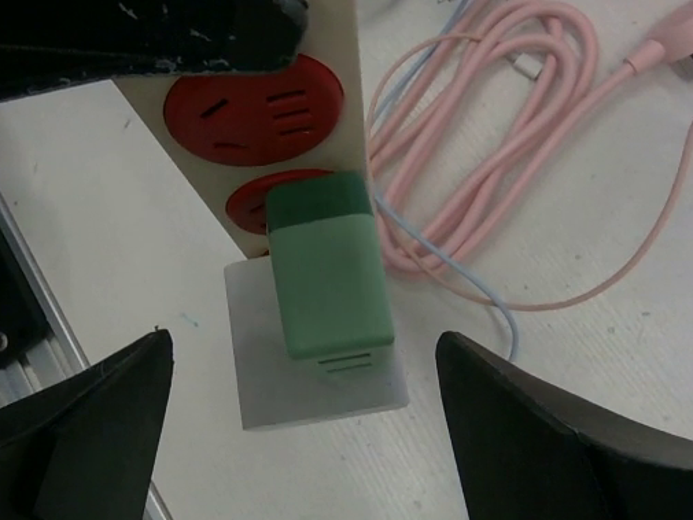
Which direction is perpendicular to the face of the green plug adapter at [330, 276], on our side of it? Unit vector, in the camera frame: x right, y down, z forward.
[-0.11, -0.24, -0.96]
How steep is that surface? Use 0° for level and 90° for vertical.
12°
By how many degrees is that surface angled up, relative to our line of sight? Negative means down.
12
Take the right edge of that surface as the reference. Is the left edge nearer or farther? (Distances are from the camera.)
Farther
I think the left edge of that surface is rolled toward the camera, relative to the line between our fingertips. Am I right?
No
